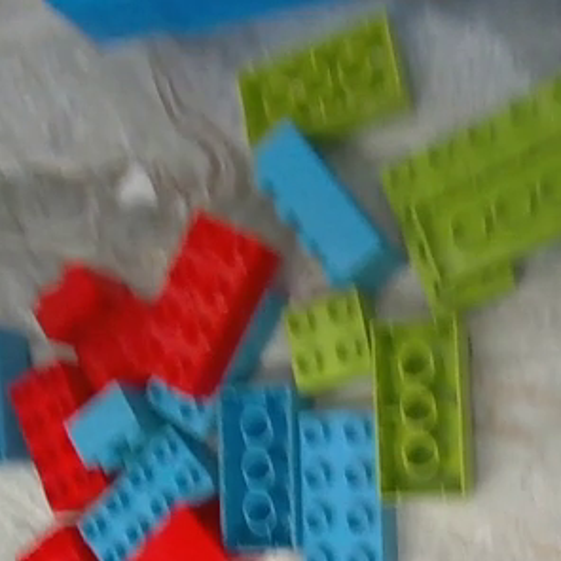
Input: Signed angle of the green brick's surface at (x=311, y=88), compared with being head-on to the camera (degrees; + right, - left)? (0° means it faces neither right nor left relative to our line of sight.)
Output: -23
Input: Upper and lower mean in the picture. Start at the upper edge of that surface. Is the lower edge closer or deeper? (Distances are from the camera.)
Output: closer
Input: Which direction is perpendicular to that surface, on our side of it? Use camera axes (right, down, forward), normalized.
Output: x=-0.41, y=-0.14, z=-0.90
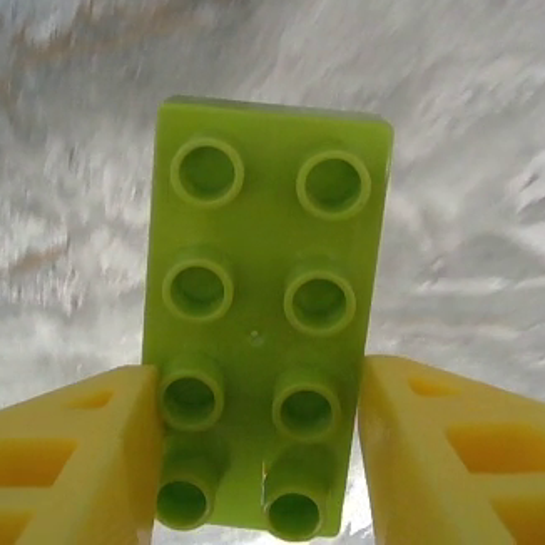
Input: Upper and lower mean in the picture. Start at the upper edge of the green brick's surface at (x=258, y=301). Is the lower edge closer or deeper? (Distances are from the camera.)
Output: deeper
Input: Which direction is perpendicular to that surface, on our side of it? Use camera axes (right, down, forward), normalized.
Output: x=-0.06, y=0.32, z=-0.94
